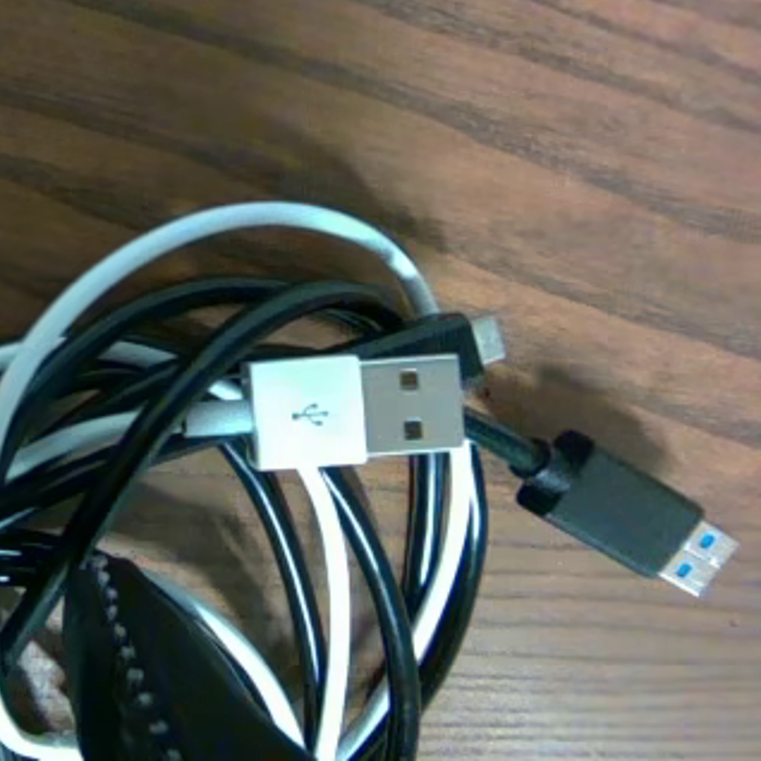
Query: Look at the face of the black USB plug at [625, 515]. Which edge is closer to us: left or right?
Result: Left
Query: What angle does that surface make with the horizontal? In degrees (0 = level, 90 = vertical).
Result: 6 degrees
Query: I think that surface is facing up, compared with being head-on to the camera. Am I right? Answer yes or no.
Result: No
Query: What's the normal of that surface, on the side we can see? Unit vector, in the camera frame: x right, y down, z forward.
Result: (0.51, 0.23, -0.83)
